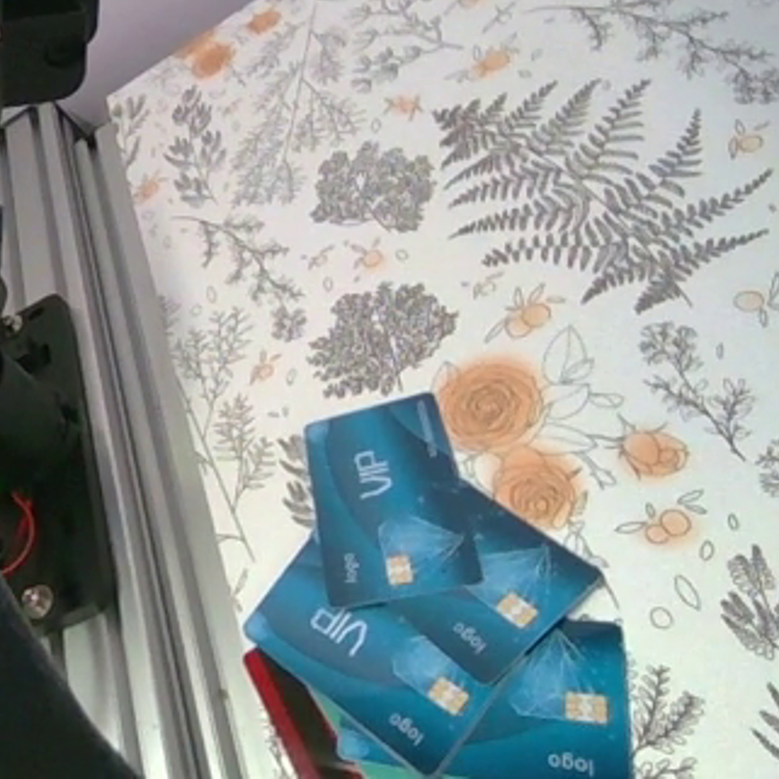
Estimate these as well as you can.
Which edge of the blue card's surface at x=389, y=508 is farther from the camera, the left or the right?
left
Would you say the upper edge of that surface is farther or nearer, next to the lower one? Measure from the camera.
farther
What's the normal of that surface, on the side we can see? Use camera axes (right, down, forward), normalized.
(-0.34, -0.56, -0.76)
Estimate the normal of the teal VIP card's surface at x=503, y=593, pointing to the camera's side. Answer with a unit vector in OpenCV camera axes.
(-0.32, -0.56, -0.76)
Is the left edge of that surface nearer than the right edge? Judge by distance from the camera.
no
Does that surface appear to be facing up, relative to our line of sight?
yes
